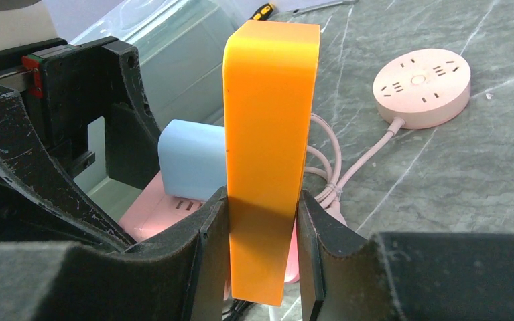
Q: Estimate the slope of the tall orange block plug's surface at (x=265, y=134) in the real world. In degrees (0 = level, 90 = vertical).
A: 72 degrees
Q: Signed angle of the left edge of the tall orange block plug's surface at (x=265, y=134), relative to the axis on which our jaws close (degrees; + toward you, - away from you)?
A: -4
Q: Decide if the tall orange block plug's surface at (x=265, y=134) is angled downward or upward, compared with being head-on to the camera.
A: down
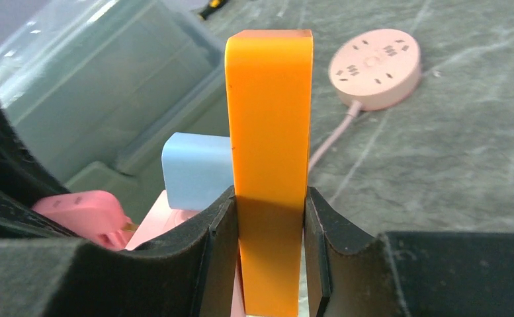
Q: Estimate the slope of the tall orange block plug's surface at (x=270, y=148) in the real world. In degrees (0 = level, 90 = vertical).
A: 62 degrees
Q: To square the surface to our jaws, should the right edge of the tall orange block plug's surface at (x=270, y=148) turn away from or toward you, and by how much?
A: turn it 1 degree away from me
